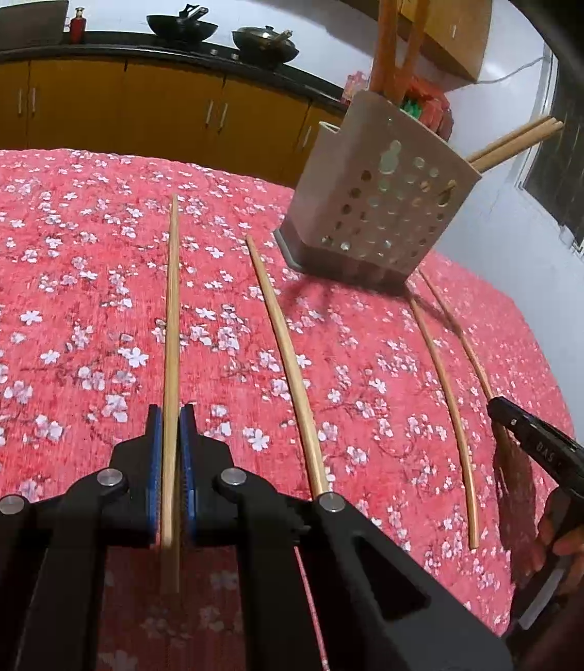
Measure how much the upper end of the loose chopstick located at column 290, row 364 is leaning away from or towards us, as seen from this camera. Away from us by 36 deg.
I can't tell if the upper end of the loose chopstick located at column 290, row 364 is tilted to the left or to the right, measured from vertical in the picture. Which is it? To the left.
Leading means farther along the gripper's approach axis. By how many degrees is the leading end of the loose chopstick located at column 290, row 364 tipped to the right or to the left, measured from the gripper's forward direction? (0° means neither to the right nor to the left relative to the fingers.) To the left by 2 deg.
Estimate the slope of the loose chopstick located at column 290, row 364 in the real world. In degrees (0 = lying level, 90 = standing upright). 0 deg.
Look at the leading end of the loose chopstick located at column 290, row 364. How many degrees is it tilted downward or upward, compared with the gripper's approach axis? Upward by 36 deg.
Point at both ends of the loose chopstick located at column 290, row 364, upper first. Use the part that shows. column 247, row 235 and column 320, row 496
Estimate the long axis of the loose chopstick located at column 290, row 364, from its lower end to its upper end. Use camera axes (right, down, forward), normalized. x=-0.26, y=-0.78, z=0.57
